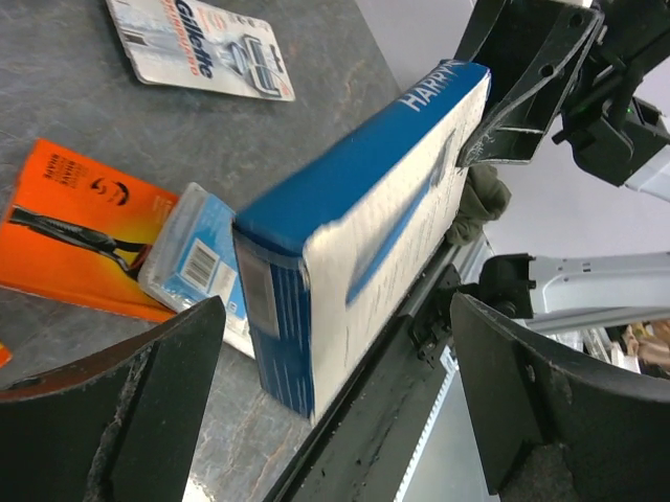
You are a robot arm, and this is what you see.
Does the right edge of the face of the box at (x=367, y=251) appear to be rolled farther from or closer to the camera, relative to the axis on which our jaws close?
Farther from the camera.

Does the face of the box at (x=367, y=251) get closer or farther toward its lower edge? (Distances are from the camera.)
Farther.

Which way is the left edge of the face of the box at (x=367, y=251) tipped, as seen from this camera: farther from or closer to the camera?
Closer to the camera.

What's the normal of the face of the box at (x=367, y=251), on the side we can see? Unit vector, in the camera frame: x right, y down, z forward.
[0.85, 0.36, -0.40]

